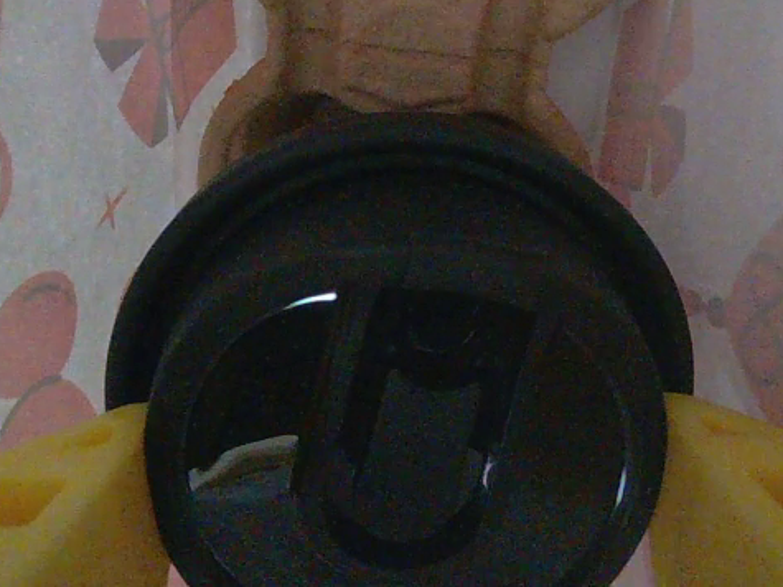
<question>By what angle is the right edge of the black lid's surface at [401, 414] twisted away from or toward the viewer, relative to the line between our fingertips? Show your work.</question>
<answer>Normal (right, down, forward): (0.02, 0.42, -0.91)
Line between the fingertips: (1.00, -0.02, -0.02)
Result: away from the viewer by 2 degrees</answer>
